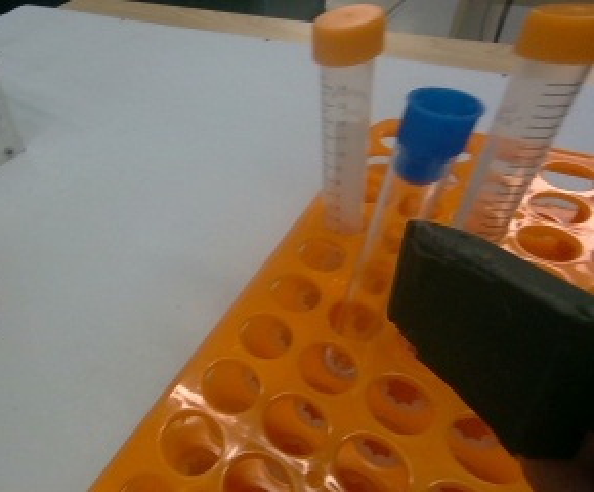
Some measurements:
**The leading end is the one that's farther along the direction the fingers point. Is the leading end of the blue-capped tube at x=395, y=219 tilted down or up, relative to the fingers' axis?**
down

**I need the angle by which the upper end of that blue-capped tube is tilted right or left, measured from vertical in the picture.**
24 deg right

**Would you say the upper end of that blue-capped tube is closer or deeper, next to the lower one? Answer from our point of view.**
closer

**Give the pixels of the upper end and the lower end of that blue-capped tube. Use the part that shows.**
x=451, y=89 and x=344, y=334

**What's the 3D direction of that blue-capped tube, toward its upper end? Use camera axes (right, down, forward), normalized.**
x=0.11, y=-0.60, z=-0.79

